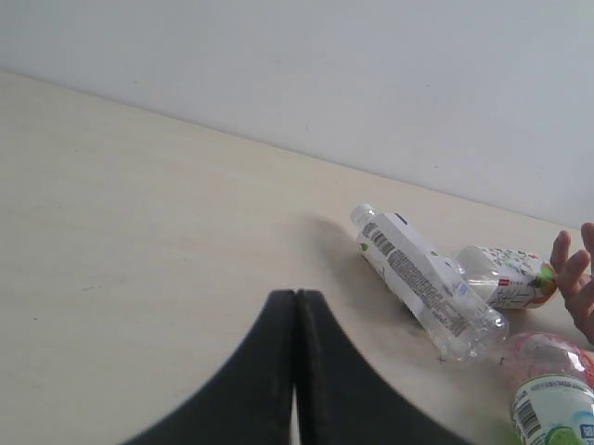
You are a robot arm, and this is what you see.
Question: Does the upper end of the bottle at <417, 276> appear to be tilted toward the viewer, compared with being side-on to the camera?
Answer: no

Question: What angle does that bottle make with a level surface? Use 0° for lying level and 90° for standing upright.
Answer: 1 deg

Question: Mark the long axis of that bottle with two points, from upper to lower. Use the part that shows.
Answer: <356, 207> and <485, 354>

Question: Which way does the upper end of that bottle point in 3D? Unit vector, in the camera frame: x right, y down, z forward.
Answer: x=-0.43, y=-0.62, z=0.66

